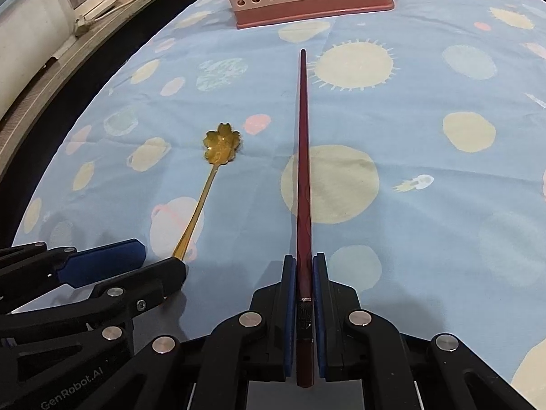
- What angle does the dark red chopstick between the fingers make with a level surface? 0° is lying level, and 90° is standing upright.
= 5°
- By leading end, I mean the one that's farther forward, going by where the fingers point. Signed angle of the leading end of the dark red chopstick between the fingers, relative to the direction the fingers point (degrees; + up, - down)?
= 39
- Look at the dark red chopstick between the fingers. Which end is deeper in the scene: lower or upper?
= upper
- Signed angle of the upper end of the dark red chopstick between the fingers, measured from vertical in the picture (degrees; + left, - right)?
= 0
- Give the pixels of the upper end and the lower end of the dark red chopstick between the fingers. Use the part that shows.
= <303, 50> and <305, 387>
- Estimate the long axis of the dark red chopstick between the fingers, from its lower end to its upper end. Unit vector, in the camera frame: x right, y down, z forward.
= x=0.06, y=-0.83, z=0.55
